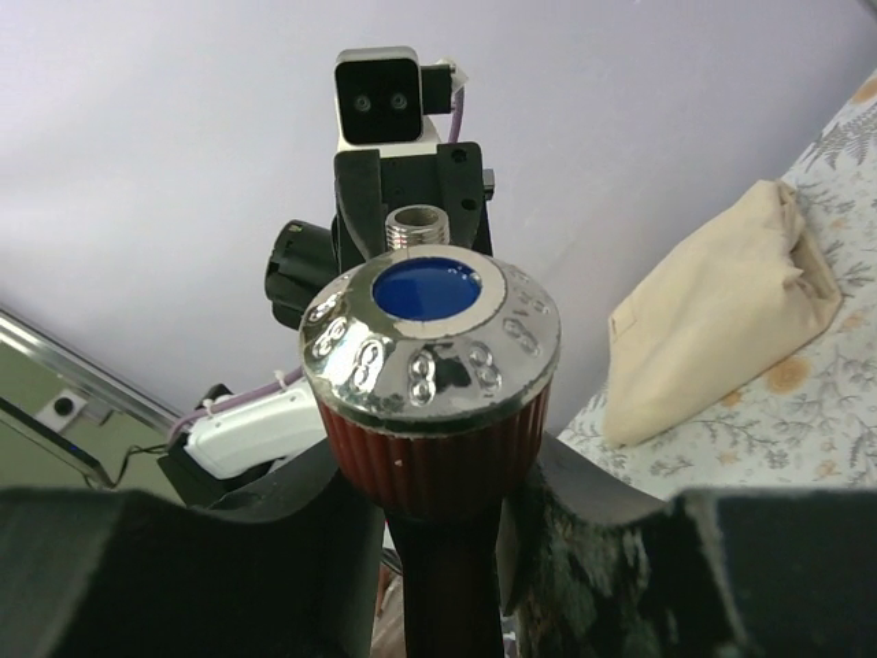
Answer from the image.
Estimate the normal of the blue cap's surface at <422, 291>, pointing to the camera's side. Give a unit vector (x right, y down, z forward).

[-0.04, -0.79, -0.62]

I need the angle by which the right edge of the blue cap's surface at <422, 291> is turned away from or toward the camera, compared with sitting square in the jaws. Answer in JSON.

{"direction": "toward", "degrees": 1}

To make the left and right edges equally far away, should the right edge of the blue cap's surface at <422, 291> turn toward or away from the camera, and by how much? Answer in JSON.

{"turn": "away", "degrees": 5}

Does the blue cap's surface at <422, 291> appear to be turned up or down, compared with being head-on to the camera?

Up

